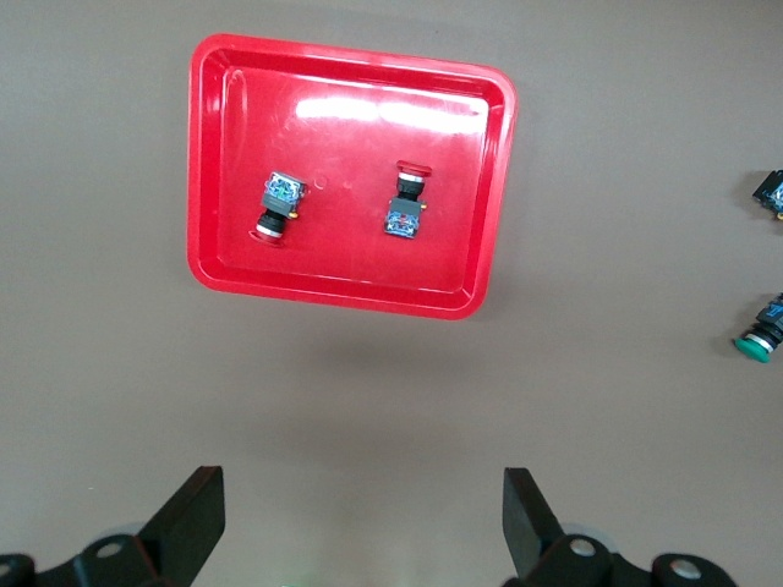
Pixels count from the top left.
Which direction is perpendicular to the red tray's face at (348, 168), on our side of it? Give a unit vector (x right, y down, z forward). [-0.03, 0.24, -0.97]
